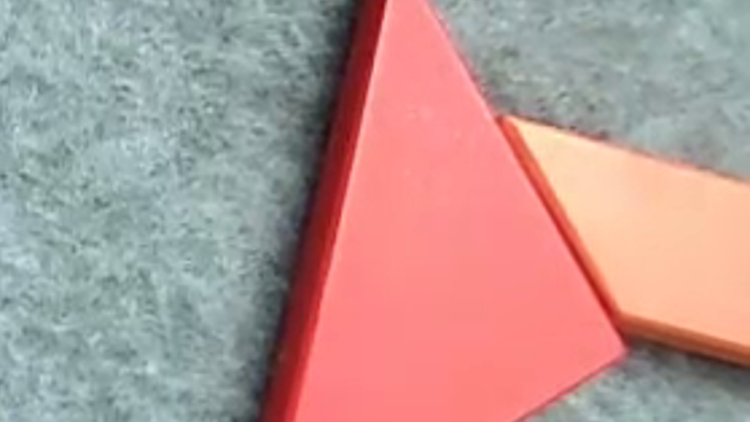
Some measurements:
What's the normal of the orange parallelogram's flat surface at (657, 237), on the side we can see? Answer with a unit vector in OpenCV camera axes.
x=0.48, y=-0.21, z=-0.85
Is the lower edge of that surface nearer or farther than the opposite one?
nearer
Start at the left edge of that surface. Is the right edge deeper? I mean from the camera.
yep
